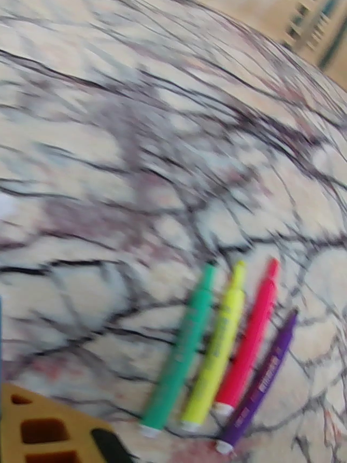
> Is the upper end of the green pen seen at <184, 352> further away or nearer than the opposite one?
further away
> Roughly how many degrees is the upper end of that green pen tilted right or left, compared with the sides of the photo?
right by 22 deg
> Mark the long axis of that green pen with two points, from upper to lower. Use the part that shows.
<212, 263> and <144, 435>
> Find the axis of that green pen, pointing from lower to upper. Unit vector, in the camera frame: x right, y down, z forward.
x=0.25, y=-0.83, z=0.49
